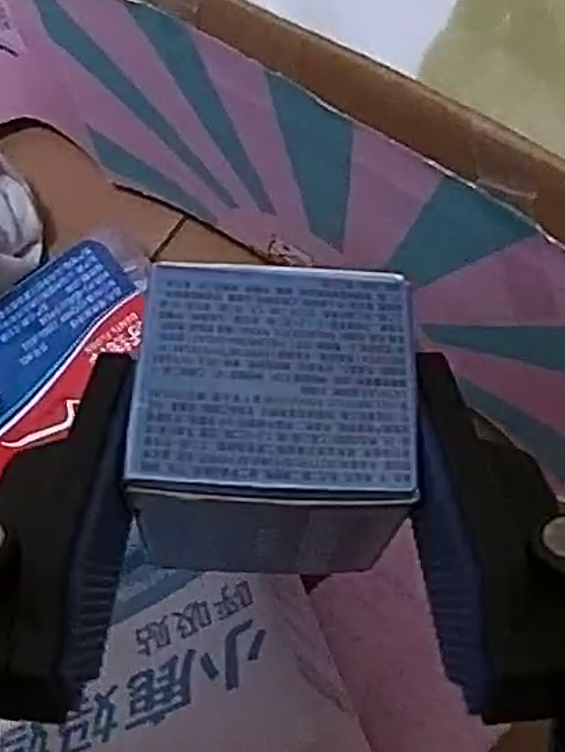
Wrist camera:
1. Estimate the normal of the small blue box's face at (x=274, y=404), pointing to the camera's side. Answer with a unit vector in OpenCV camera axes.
[0.08, -0.43, -0.90]
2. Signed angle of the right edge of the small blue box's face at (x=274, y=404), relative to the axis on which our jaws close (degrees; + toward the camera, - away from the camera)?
-3
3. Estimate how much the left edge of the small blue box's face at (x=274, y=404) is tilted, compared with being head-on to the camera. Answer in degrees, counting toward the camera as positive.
4
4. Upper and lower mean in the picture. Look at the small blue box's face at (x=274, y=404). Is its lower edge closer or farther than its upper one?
closer
